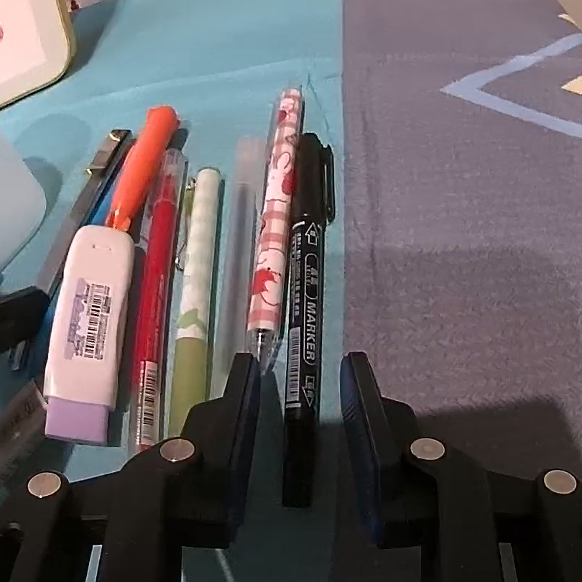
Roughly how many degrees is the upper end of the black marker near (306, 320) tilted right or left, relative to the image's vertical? 3 deg right.
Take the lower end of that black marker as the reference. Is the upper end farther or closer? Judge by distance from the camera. Farther.
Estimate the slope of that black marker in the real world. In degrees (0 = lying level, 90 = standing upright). 0 deg.
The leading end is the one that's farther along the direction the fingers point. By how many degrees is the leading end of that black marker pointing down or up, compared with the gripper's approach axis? 42 deg up.
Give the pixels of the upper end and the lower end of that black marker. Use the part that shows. (316, 133) and (295, 506)
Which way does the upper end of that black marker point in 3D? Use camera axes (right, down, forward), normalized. x=0.07, y=-0.88, z=0.47
